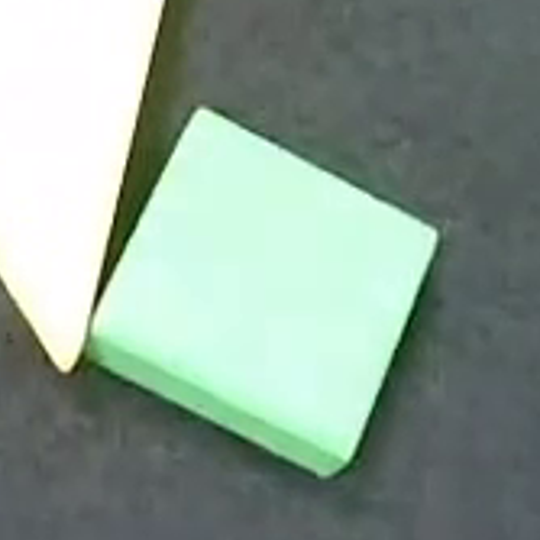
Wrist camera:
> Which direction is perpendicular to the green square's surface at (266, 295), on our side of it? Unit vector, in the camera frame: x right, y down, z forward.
[0.32, -0.40, -0.86]
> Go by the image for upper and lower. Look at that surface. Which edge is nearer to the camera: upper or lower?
lower
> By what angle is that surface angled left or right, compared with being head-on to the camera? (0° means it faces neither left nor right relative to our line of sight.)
20° right
